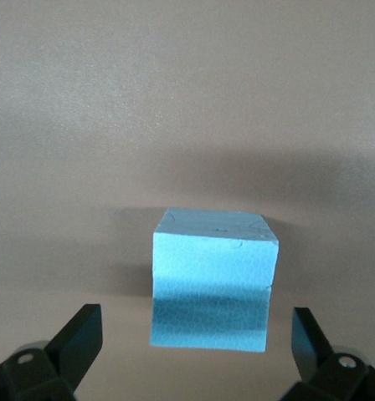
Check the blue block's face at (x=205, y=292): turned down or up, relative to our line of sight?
Down.
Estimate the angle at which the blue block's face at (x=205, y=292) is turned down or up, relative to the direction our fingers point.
4° down.
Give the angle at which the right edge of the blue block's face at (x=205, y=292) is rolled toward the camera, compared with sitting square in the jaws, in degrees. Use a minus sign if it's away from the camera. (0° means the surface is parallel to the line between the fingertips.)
-3
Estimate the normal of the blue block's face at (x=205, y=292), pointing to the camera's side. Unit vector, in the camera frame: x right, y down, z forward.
[-0.03, 0.14, -0.99]
